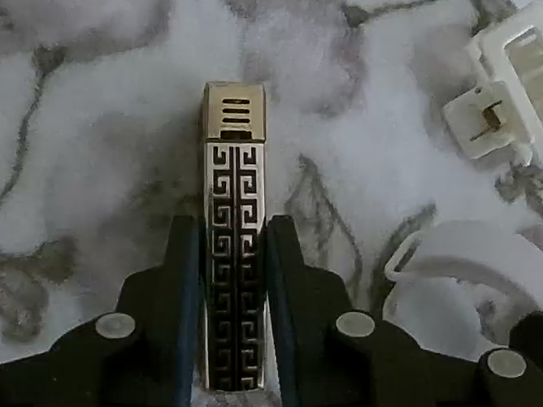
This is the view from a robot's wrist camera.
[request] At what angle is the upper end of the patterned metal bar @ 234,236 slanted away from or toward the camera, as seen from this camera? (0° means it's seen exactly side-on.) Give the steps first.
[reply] Ends: upper 233,82; lower 236,390
Axis, lower to upper (right, down, forward): (-0.03, -1.00, 0.08)
Result: away by 1 degree
